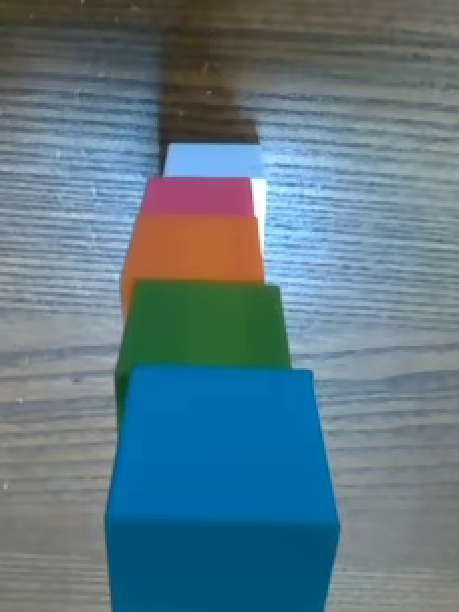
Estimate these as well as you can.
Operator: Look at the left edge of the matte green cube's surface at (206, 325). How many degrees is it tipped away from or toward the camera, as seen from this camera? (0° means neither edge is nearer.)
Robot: 4° away from the camera
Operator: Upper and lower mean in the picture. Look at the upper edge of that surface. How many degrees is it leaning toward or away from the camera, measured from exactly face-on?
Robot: 42° away from the camera
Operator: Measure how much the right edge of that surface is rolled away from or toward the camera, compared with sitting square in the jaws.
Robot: 4° toward the camera
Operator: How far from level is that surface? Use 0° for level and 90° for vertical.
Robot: 77°
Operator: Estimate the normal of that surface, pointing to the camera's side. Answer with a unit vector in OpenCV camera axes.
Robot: x=-0.03, y=-0.69, z=-0.72
